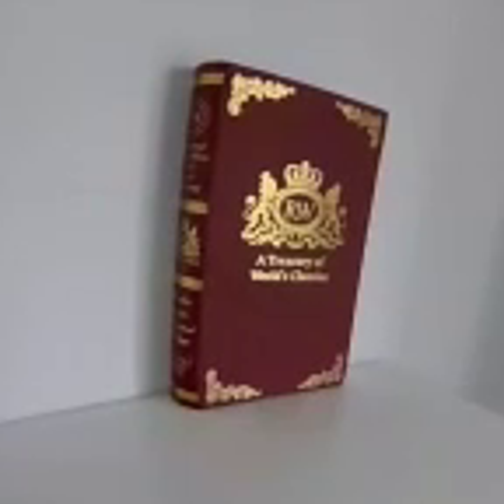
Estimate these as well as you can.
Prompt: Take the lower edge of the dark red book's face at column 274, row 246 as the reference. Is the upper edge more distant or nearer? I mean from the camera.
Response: Nearer

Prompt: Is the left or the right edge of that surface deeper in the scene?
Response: The right edge

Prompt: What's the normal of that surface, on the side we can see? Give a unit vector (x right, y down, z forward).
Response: [0.51, 0.15, -0.84]

